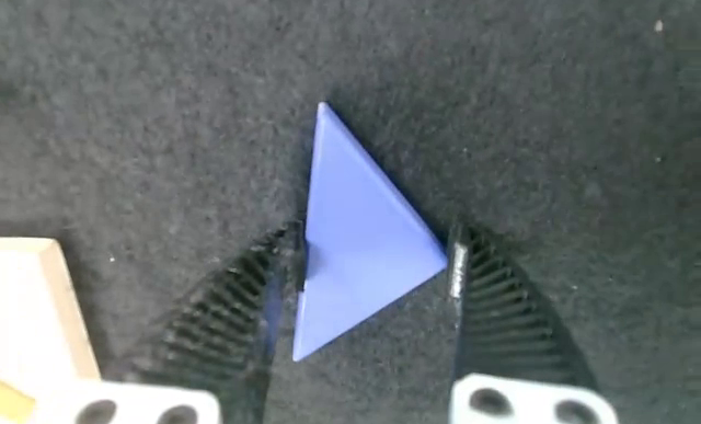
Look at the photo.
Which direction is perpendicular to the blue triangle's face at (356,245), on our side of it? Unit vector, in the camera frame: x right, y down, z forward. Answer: (-0.06, 0.46, -0.89)
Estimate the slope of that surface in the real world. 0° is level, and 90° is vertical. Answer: 1 deg.
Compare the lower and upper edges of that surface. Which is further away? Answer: Lower.
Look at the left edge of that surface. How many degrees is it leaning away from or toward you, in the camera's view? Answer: Away by 3 deg.
